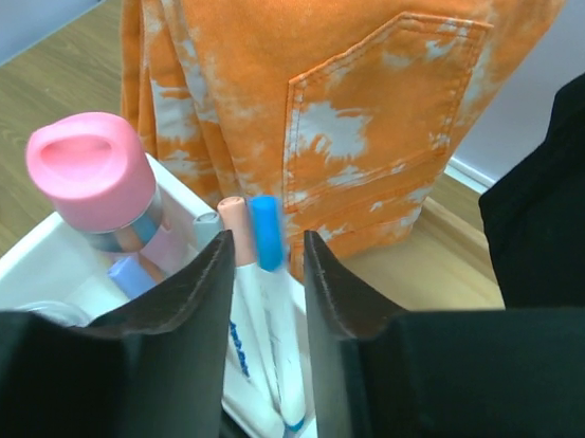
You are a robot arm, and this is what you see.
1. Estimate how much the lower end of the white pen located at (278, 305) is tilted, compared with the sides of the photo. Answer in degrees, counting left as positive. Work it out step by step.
Ends: lower (297, 430); upper (261, 196)
Result: -9
